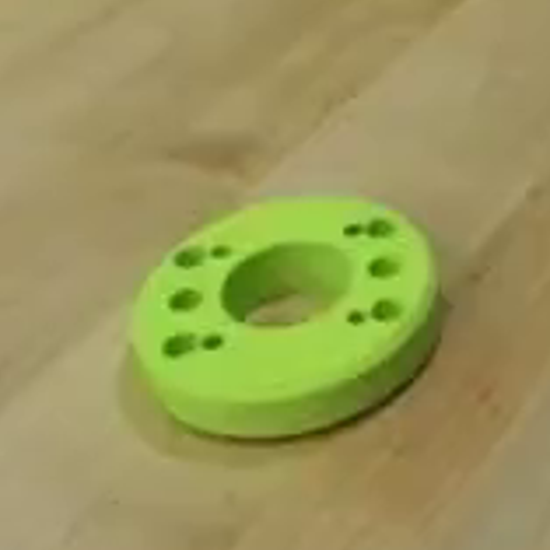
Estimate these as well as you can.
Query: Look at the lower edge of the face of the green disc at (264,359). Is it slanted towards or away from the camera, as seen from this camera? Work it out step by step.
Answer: Normal (right, down, forward): (-0.19, -0.74, -0.65)
Result: towards the camera
